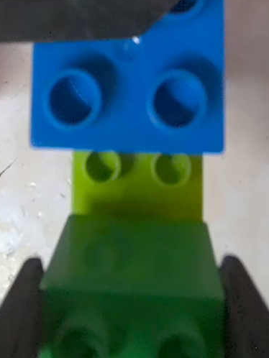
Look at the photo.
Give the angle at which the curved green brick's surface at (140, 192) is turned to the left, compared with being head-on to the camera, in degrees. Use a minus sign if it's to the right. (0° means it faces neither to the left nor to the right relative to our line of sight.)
2
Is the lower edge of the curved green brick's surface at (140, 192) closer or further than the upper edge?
Further
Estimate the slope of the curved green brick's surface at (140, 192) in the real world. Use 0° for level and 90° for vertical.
7 degrees
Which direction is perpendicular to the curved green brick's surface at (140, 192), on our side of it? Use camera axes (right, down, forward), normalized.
(-0.04, 0.32, -0.95)
